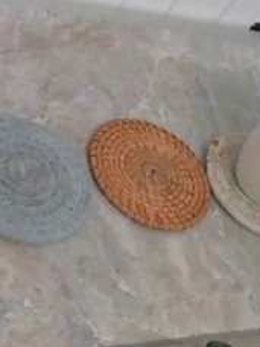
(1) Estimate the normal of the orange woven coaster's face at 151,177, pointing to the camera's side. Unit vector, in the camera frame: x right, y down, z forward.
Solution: [0.45, -0.58, -0.68]
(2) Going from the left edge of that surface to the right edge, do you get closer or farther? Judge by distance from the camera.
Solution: Farther
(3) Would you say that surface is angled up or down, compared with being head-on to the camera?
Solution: Up
